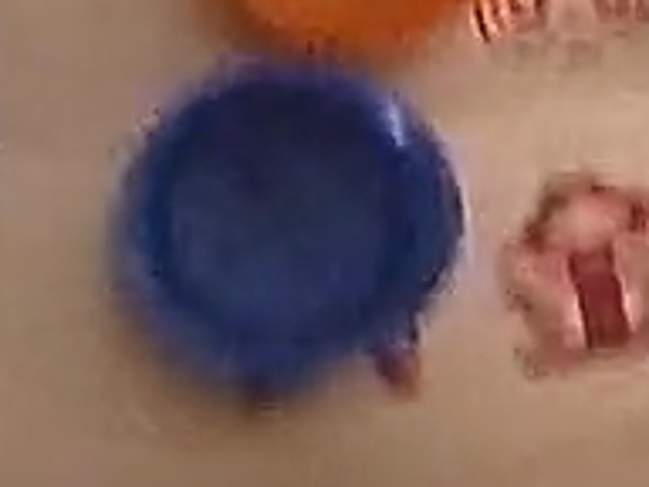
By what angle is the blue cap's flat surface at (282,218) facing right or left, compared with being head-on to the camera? 9 degrees right
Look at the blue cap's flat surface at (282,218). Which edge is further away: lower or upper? The lower edge
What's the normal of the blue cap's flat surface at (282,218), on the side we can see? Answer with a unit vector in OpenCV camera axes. [0.18, 0.15, -0.97]
